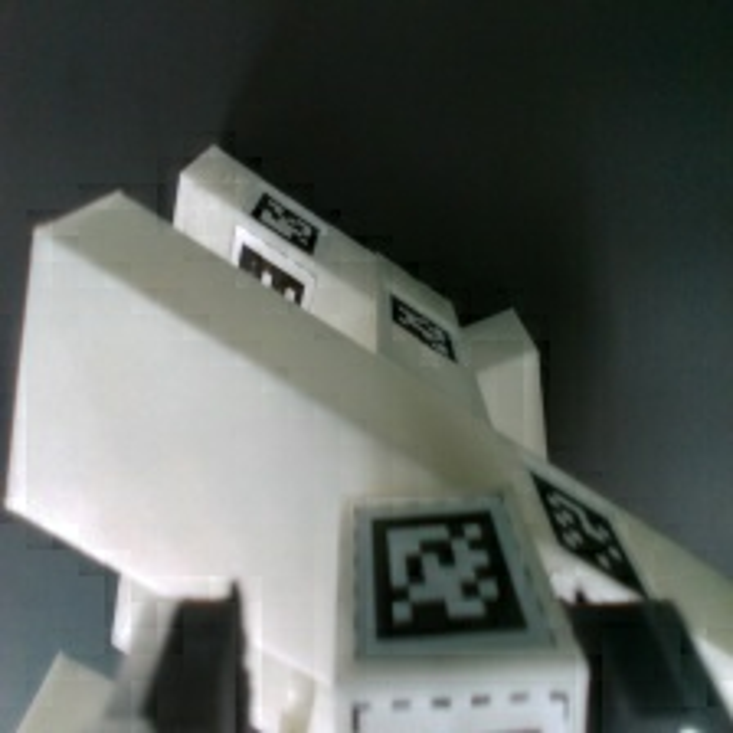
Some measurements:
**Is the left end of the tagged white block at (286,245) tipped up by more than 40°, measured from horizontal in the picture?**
No.

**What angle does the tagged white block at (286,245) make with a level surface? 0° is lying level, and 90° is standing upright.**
2°.

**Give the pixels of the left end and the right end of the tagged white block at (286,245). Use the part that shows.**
(180,179) and (383,305)

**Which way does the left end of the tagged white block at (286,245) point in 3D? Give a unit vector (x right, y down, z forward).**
x=-0.94, y=-0.32, z=-0.13

